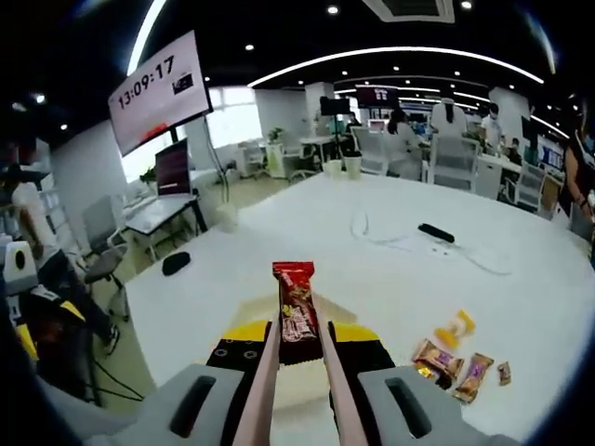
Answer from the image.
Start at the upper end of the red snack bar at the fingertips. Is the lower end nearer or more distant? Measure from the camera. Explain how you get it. Ends: lower (306, 363); upper (292, 260)
Axis, upper to lower (right, down, forward): x=0.09, y=0.36, z=-0.93
Result: nearer
